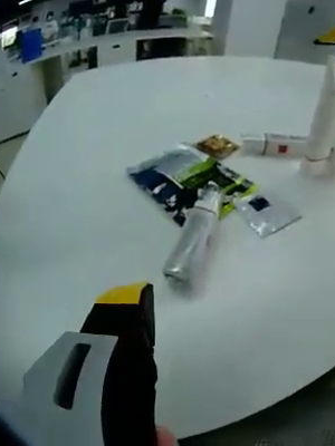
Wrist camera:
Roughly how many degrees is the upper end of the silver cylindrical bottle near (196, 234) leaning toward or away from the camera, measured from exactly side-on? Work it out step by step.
Ends: upper (217, 184); lower (176, 283)
Axis, lower to upper (right, down, forward): x=0.41, y=-0.73, z=0.55
Result: 36° away.
